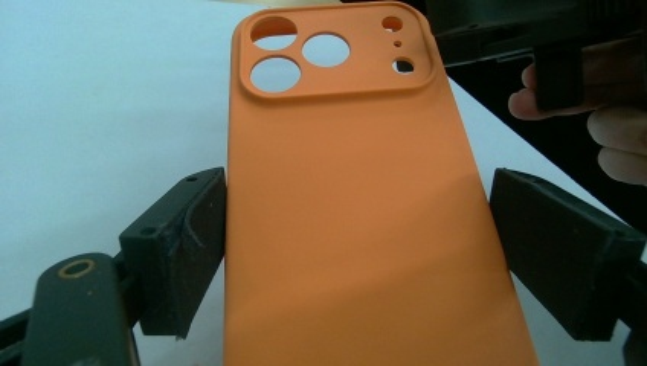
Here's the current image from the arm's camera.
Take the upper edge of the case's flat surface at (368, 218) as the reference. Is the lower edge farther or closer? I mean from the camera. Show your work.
Normal (right, down, forward): [0.01, -0.38, -0.93]
Result: closer
